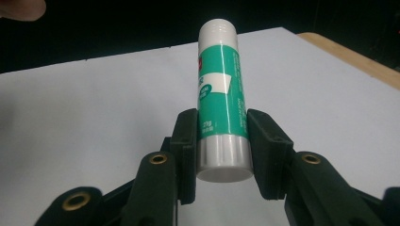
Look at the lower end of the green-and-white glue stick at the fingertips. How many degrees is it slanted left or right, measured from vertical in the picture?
3° right.
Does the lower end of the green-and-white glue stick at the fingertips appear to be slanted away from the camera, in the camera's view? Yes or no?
No.
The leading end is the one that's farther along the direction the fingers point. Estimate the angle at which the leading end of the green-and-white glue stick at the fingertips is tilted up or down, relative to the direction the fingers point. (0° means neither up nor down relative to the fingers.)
42° up.
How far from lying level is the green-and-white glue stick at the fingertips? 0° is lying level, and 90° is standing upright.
17°.
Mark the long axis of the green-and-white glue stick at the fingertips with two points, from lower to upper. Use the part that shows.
(225, 182) and (218, 18)
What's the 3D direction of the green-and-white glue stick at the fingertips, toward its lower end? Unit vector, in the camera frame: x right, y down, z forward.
(-0.02, 0.87, -0.50)
